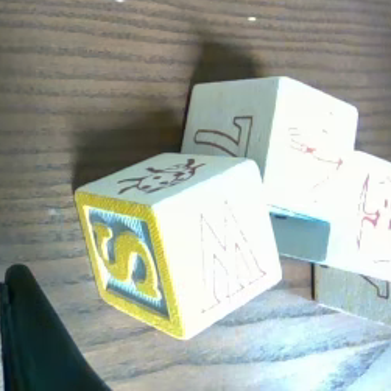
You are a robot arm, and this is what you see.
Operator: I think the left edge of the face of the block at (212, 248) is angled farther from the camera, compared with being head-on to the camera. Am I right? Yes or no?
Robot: No.
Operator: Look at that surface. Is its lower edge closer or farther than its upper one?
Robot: Farther.
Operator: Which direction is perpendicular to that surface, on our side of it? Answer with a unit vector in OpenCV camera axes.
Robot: [0.72, 0.08, -0.69]
